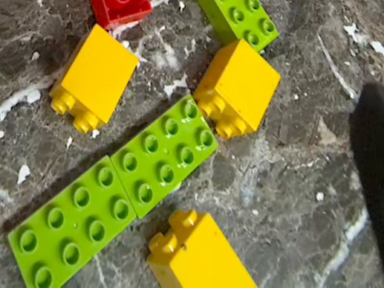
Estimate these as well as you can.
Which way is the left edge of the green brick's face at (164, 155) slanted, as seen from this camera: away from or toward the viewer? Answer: toward
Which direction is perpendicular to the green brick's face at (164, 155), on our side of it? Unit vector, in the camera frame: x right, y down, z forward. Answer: (0.43, -0.11, -0.90)
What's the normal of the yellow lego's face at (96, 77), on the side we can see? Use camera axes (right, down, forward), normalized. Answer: (0.45, -0.11, -0.89)
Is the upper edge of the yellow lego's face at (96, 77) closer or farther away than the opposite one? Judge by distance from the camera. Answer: farther away
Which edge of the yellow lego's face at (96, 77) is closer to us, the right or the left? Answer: left
